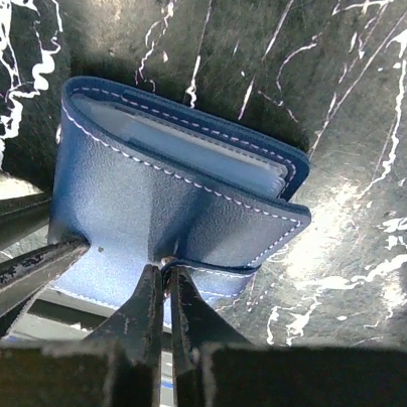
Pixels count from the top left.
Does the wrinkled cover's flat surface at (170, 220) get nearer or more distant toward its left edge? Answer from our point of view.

More distant

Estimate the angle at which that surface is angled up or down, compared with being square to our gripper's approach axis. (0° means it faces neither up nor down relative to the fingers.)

Down by 4 degrees

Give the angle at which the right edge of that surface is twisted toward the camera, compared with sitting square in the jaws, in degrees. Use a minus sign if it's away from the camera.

14

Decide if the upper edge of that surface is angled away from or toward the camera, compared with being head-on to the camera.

Toward

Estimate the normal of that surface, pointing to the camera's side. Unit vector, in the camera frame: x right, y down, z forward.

[-0.20, 0.76, -0.62]

